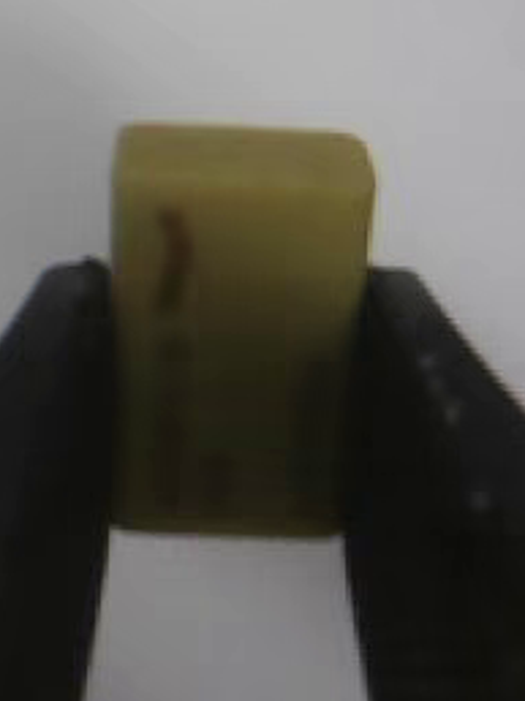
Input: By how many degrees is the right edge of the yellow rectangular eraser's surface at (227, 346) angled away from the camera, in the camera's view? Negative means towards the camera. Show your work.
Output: Normal (right, down, forward): x=0.08, y=0.57, z=-0.82
Result: 4
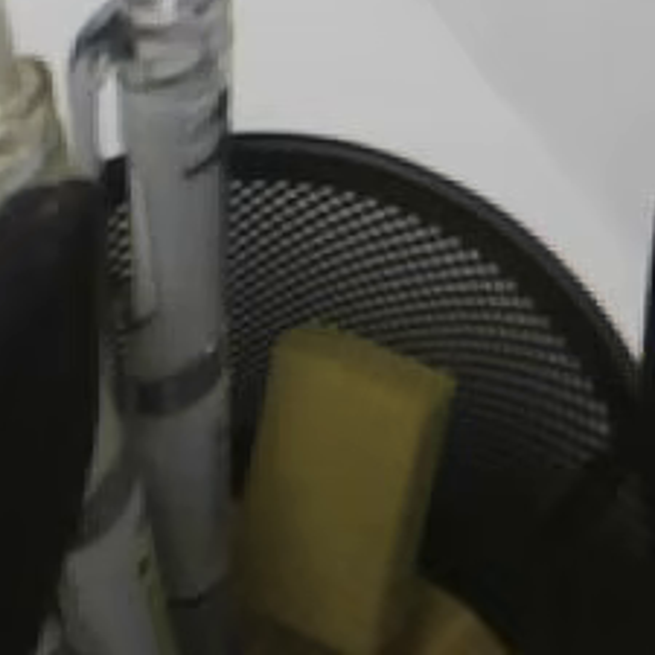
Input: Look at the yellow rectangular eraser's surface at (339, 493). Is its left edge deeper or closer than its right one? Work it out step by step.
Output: Normal (right, down, forward): x=-0.36, y=0.49, z=-0.80
Result: deeper
